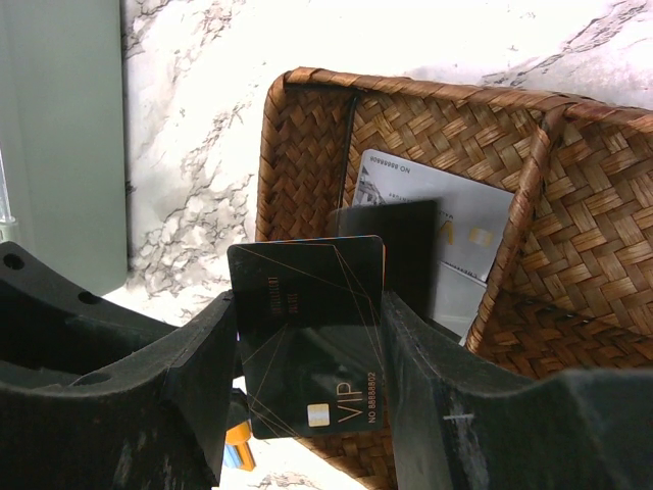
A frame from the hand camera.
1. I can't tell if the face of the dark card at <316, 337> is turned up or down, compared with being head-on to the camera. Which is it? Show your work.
Normal (right, down, forward): [0.04, 0.25, -0.97]
Result: down
